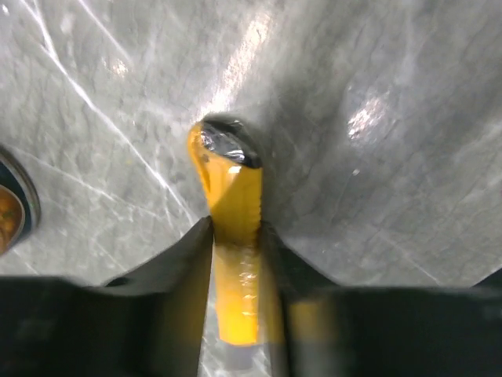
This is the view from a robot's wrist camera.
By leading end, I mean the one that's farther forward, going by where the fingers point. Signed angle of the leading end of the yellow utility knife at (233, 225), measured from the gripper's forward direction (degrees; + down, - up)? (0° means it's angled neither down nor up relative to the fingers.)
-66
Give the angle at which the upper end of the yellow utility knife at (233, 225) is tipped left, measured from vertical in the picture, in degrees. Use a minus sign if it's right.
5
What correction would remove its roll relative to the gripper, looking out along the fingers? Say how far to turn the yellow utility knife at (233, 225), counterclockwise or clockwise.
turn it clockwise by 3°
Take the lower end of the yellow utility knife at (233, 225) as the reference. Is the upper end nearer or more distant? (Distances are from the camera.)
nearer
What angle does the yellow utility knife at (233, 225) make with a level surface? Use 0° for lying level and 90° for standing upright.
1°
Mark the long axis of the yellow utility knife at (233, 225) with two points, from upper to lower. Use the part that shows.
(223, 114) and (243, 345)
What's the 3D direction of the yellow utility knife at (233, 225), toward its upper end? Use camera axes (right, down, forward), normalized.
[-0.05, -0.90, -0.44]
